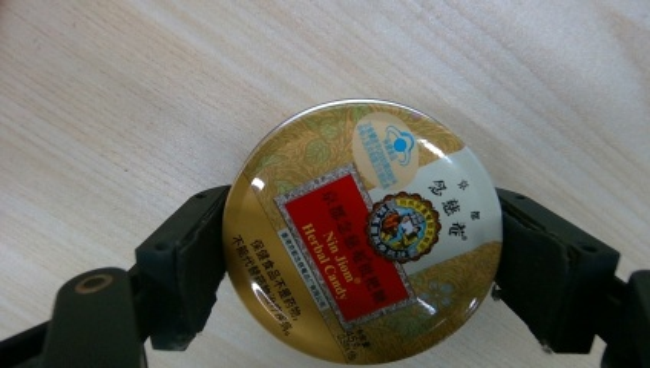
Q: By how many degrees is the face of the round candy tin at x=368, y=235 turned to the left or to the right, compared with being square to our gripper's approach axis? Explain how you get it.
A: Normal (right, down, forward): x=-0.03, y=0.19, z=-0.98
Fingers: x=-0.01, y=-0.31, z=0.95
Result: 2° left.
